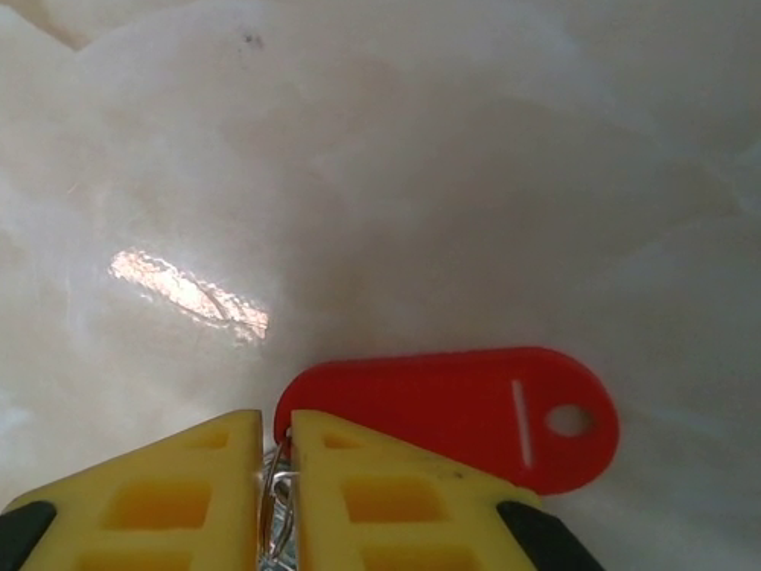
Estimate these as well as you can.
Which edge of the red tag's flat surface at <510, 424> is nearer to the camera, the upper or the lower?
Upper.
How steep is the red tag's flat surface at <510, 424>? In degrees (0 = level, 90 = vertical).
3°.
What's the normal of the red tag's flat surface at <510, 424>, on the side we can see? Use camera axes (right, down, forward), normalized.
(-0.12, 0.32, -0.94)
